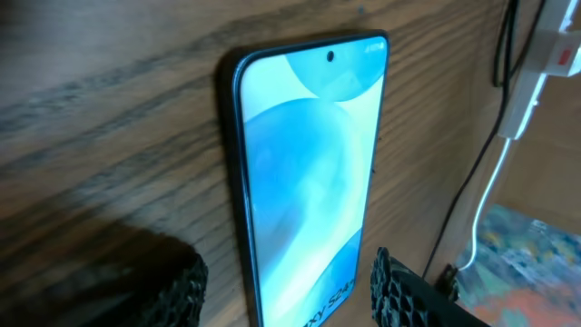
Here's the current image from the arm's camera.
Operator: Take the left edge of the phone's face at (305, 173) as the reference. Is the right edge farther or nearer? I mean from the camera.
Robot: farther
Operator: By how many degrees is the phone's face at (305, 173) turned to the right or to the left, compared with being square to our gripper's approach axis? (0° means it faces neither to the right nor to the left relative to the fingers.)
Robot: 44° to the right
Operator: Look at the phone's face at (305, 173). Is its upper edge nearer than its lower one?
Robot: yep
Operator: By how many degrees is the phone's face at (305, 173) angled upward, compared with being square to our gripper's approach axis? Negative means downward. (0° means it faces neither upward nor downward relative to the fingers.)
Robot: -3
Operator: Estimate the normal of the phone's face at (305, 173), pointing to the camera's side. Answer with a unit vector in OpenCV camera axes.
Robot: x=0.69, y=0.36, z=-0.63
